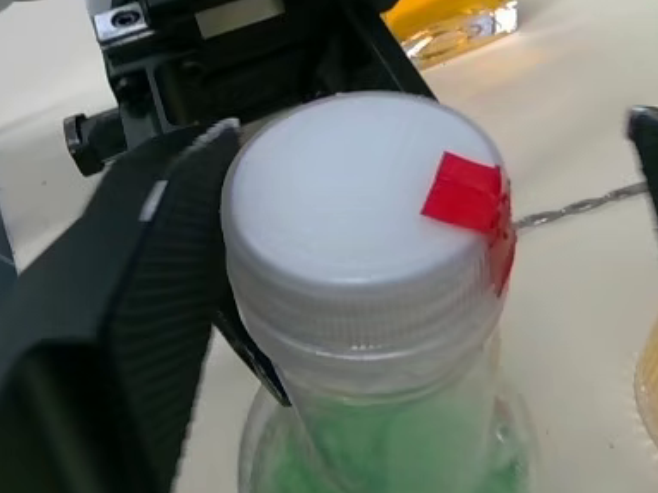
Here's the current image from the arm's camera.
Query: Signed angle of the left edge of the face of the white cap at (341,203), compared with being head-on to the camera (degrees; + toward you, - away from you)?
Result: -8
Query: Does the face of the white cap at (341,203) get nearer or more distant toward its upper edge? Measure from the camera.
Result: more distant
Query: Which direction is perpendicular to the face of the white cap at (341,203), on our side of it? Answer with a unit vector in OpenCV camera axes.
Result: (-0.11, -0.60, -0.79)
